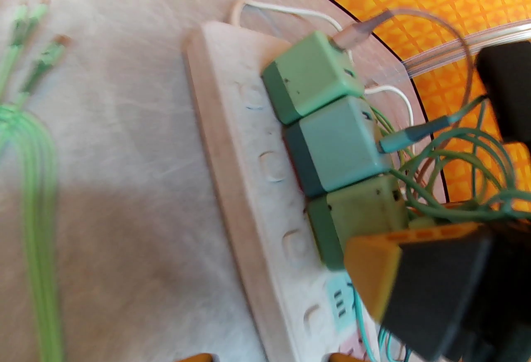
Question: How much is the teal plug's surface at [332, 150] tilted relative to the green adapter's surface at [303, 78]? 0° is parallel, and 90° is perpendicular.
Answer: 1°

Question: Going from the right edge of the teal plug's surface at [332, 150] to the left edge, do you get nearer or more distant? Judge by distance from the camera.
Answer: more distant

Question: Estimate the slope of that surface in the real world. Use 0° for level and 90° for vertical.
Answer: 81°

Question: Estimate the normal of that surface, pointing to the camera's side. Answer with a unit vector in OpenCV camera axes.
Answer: x=-0.63, y=0.10, z=-0.77

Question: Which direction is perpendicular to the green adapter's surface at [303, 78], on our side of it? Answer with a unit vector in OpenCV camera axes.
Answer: x=-0.65, y=0.08, z=-0.76

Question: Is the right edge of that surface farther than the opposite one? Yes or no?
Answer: no

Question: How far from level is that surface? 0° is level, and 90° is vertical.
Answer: 82°

